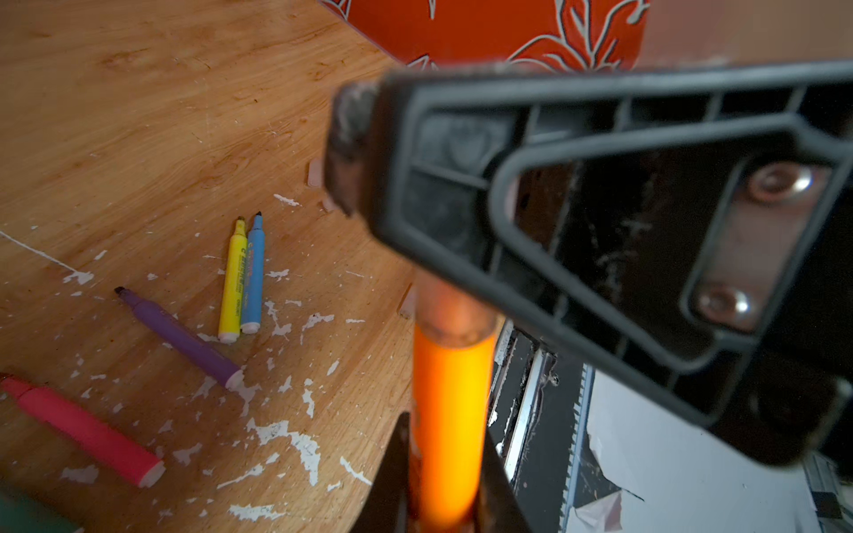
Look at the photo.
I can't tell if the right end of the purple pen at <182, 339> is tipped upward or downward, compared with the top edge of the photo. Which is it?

down

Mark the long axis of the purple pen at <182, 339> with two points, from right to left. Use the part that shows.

<239, 383> and <116, 288>

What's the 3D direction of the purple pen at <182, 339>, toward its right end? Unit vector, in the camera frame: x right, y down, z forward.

(0.81, 0.58, -0.01)

